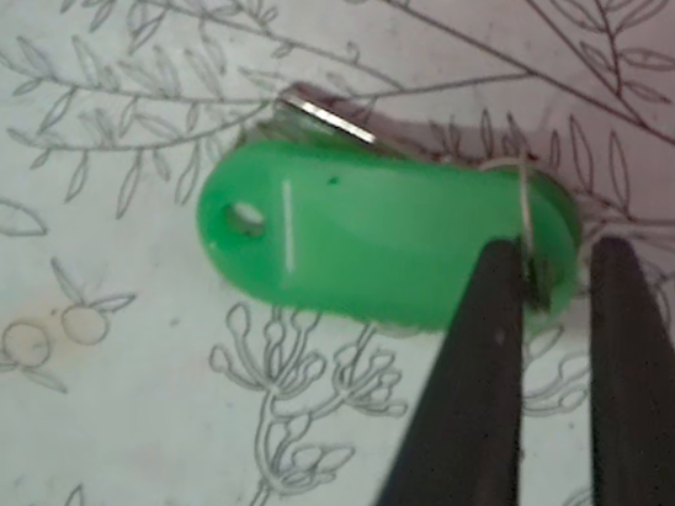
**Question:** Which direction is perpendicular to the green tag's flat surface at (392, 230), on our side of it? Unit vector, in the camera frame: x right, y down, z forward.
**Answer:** (-0.29, 0.56, -0.78)

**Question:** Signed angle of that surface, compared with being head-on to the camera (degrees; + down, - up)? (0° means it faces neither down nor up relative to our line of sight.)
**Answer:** 34

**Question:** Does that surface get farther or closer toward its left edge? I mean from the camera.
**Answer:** Farther.

